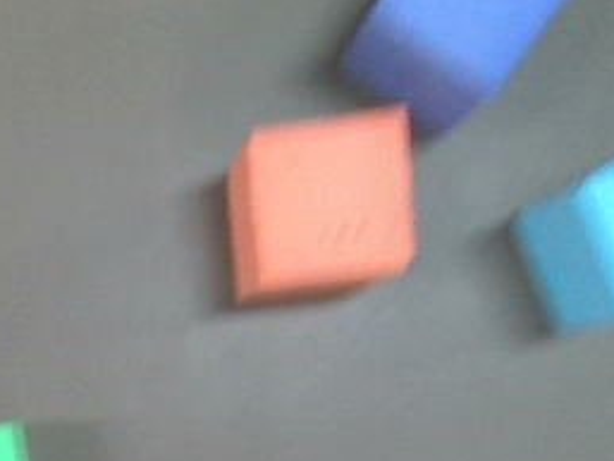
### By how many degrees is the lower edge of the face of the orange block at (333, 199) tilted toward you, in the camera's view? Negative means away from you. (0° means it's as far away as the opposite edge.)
12

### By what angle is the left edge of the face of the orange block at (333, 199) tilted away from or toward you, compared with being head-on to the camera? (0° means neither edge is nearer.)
12 degrees toward

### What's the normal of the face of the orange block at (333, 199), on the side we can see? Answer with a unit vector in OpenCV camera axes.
x=0.18, y=-0.18, z=-0.97

